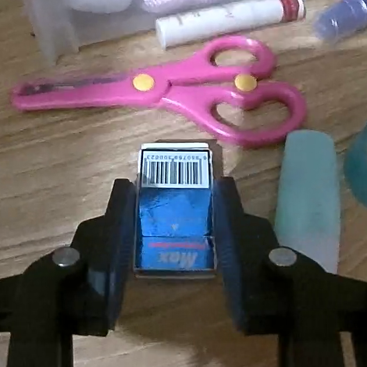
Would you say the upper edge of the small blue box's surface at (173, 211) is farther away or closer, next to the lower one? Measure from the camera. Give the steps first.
Normal (right, down, forward): x=-0.02, y=-0.33, z=-0.94
Result: Farther away.
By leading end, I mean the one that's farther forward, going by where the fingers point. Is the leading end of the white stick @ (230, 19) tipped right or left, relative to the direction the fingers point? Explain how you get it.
Ends: right (305, 5); left (156, 36)
Axis, left to right (right, down, forward): x=0.94, y=-0.31, z=0.16
Fingers: x=-0.03, y=-0.48, z=0.88
Result: Right.
